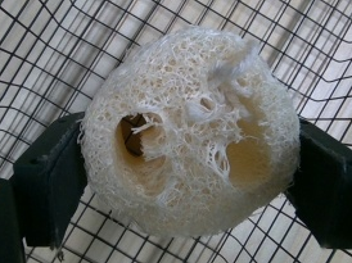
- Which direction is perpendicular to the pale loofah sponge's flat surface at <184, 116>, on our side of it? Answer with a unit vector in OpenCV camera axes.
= (0.00, 0.21, -0.98)
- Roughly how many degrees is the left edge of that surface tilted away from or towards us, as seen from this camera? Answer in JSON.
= {"direction": "towards", "degrees": 1}
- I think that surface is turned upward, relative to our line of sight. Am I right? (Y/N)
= N
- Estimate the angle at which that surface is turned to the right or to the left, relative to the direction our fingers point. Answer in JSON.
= {"direction": "left", "degrees": 5}
